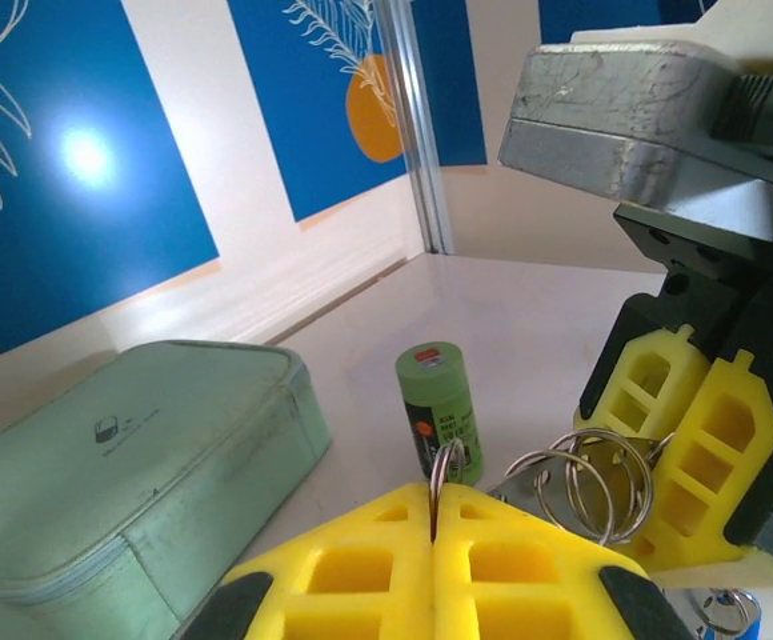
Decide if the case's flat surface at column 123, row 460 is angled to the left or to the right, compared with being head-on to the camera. left
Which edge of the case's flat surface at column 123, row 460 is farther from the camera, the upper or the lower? upper
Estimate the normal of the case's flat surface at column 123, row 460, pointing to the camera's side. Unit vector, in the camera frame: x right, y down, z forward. (-0.22, -0.88, -0.43)
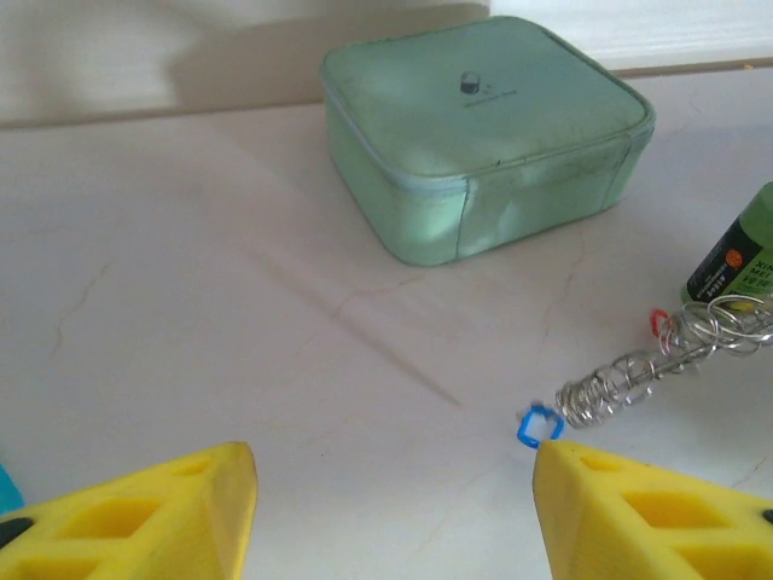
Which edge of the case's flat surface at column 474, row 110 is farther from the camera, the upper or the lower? upper
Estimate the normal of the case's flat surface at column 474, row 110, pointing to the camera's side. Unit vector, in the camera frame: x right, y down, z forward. (0.02, -0.61, -0.79)
